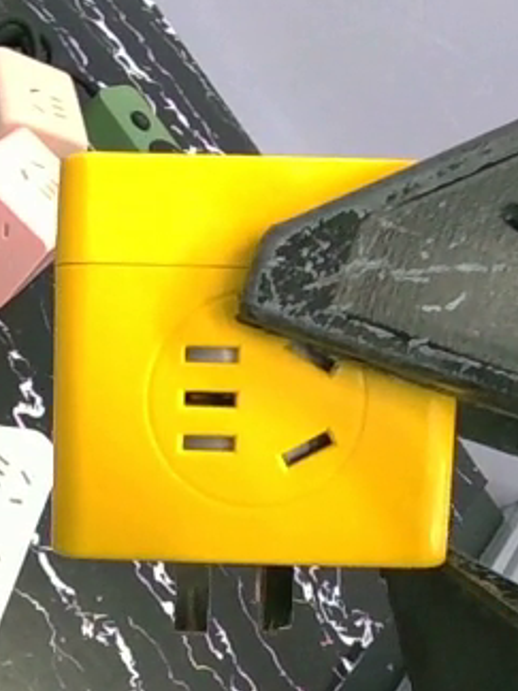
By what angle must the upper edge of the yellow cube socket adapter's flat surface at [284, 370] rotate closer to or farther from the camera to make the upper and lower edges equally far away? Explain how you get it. Normal (right, down, forward): [0.07, -0.06, -1.00]
Result: turn it 2 degrees closer to the camera
